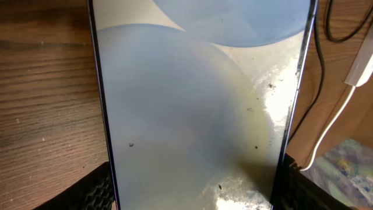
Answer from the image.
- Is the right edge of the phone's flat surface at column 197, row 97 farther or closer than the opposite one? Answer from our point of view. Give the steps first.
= Normal (right, down, forward): x=0.11, y=0.29, z=-0.95
Result: Farther.
